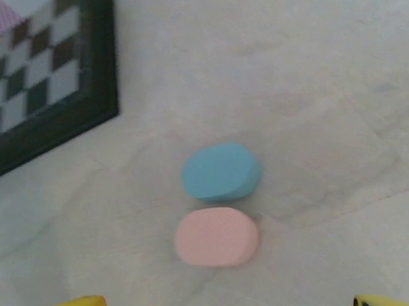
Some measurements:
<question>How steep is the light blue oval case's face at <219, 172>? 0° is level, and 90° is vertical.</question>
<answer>0 degrees.</answer>
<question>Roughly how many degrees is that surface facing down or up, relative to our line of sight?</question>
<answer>Up by 20 degrees.</answer>
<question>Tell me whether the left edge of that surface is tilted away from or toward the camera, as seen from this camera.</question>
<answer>Away from the camera.</answer>
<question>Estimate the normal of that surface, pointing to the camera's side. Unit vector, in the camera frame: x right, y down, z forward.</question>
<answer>x=-0.50, y=-0.36, z=-0.79</answer>
